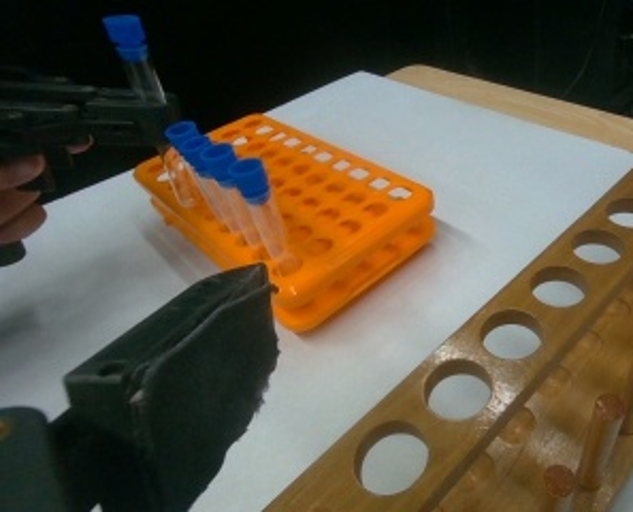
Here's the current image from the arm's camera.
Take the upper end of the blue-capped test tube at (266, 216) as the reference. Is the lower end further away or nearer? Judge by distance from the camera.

further away

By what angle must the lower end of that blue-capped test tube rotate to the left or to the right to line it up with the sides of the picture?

turn it left by 21 degrees

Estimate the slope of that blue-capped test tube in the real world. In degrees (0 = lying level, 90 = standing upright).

82 degrees

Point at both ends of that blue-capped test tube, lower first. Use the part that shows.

(287, 272) and (243, 158)

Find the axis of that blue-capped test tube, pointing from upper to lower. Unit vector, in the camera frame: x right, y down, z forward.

x=0.20, y=0.68, z=0.71

